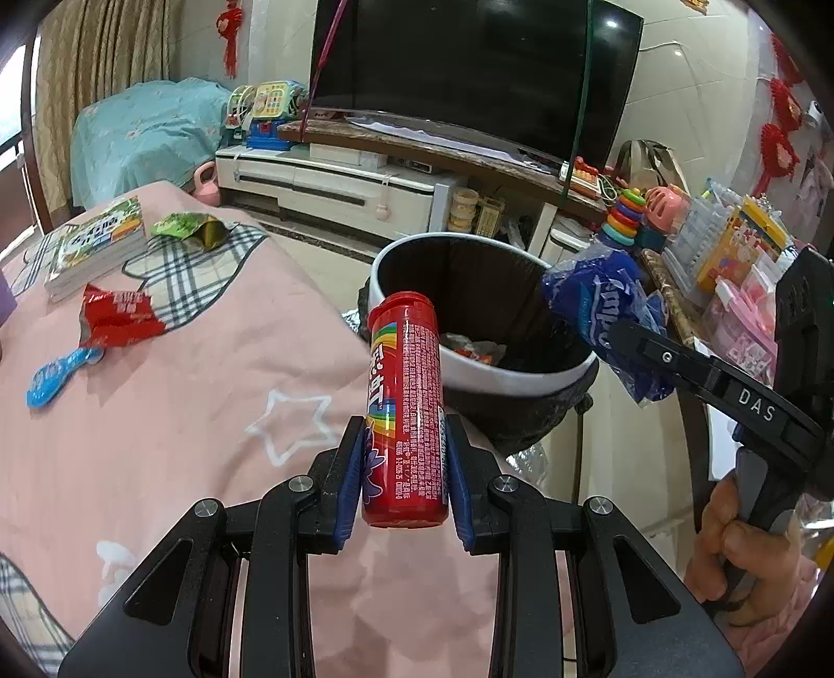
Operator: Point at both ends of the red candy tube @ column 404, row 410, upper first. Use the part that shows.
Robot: column 403, row 292 and column 404, row 527
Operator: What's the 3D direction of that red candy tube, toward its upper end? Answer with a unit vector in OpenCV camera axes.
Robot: [-0.03, -0.79, 0.61]
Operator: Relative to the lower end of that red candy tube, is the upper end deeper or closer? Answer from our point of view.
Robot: deeper
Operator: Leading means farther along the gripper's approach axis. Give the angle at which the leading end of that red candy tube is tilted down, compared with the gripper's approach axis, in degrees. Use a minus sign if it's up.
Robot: -38
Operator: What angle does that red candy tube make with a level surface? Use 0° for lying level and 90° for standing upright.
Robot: 6 degrees
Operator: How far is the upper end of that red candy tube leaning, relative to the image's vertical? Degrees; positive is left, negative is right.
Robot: 0
